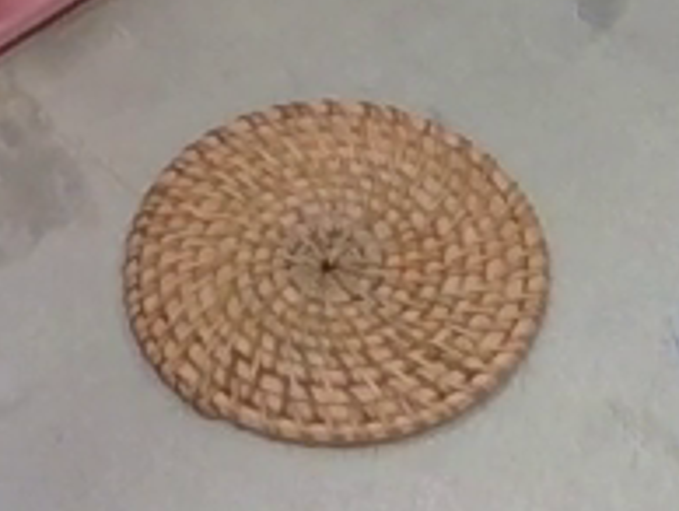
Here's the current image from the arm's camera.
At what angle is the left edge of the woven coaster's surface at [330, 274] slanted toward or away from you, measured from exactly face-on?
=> Toward me by 4°
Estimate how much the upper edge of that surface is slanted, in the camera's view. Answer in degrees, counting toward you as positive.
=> -36
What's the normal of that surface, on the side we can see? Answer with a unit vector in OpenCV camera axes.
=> [0.06, -0.60, -0.80]
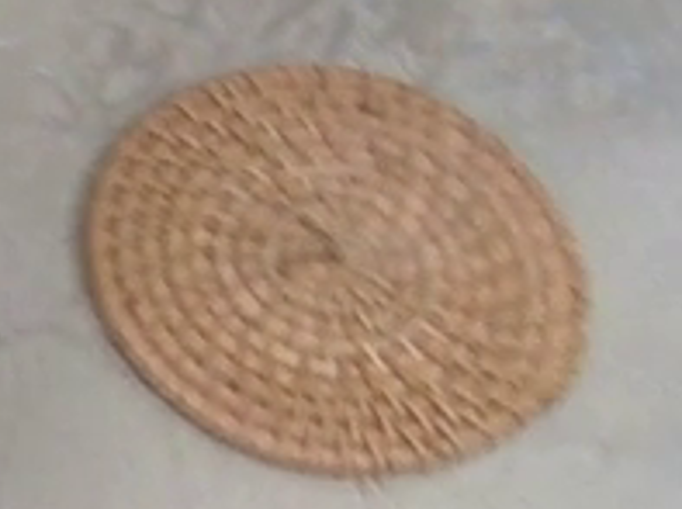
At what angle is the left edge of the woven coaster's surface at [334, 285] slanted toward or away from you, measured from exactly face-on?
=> Toward me by 31°
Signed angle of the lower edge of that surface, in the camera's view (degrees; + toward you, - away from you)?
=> 28
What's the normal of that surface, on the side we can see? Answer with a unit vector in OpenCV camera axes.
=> [0.46, -0.43, -0.77]
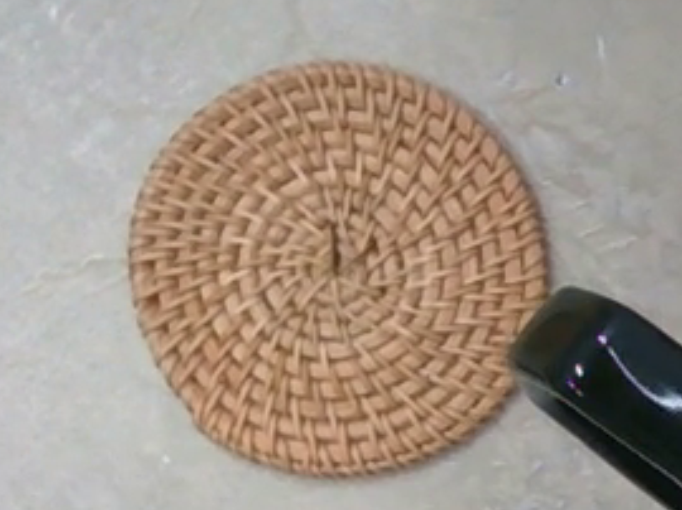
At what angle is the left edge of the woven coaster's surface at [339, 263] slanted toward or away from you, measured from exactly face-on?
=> Away from me by 13°
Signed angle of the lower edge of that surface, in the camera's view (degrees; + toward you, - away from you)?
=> 8
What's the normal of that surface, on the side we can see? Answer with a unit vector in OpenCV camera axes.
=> [-0.22, -0.15, -0.96]
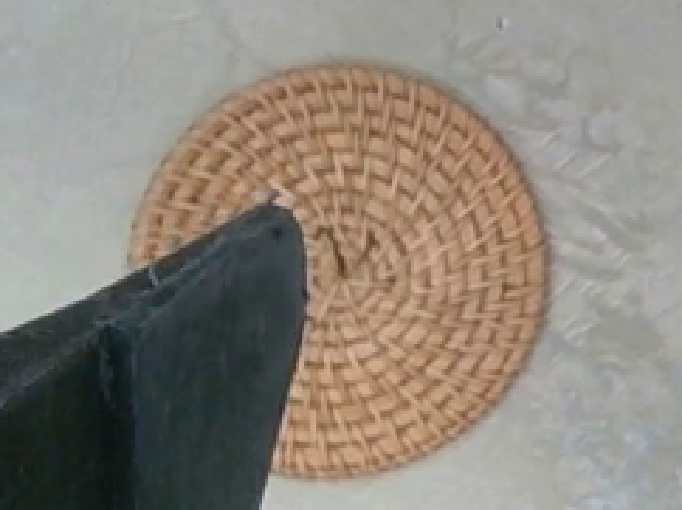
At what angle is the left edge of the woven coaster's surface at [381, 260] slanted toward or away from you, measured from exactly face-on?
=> Toward me by 1°
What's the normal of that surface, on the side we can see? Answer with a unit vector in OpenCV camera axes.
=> [-0.01, 0.10, -0.99]
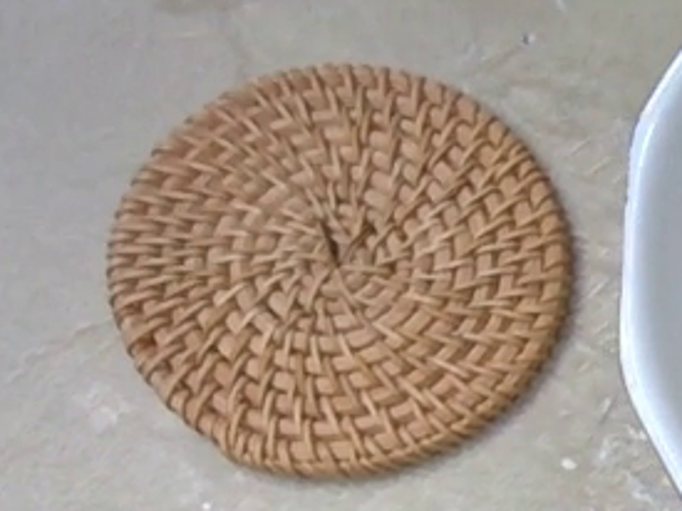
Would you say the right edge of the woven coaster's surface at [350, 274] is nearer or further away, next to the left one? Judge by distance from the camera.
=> Nearer
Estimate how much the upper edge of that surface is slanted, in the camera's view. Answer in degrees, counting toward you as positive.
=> -26
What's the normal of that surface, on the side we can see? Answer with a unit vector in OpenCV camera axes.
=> [-0.41, -0.42, -0.81]
